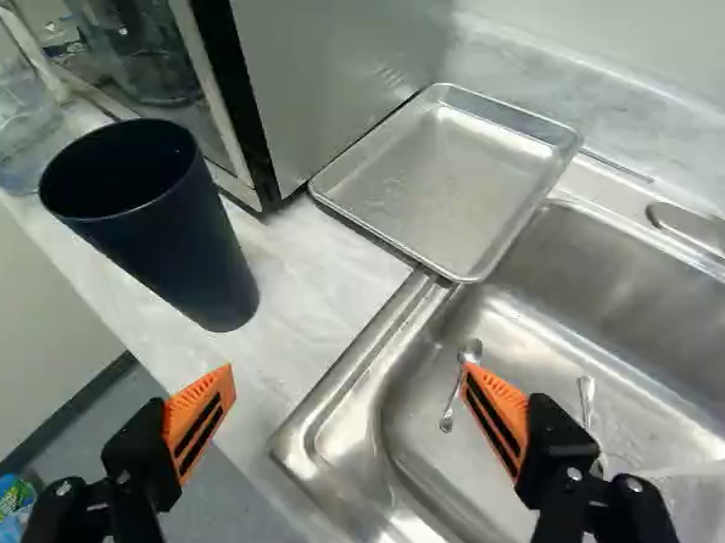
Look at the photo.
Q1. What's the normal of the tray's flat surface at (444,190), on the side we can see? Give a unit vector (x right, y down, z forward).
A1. x=0.03, y=-0.58, z=-0.82

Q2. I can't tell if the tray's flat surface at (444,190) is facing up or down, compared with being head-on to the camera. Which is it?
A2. Up.

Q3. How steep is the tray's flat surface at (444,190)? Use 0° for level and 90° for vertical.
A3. 2°.

